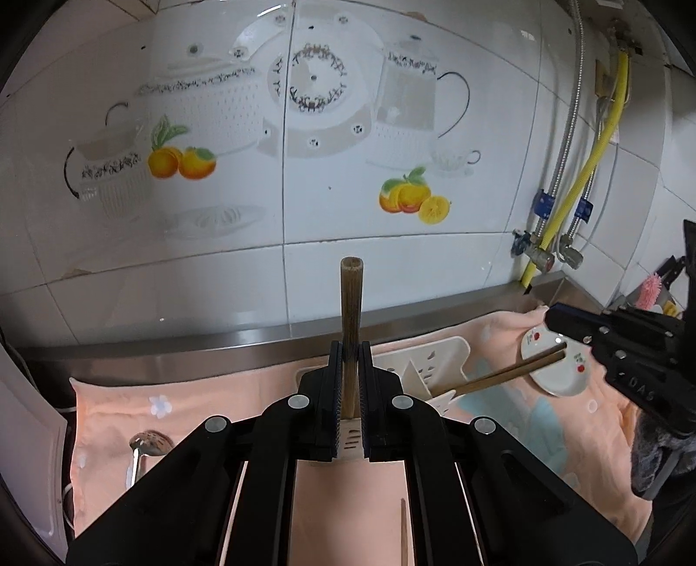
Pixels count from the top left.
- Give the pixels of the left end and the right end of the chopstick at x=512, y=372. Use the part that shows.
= x=454, y=393 and x=567, y=347
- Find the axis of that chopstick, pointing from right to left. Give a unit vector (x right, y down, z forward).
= (-0.50, 0.49, 0.72)
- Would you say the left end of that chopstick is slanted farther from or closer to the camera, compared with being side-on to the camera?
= farther from the camera
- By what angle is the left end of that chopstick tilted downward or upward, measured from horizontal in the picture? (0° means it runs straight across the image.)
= downward by 22 degrees
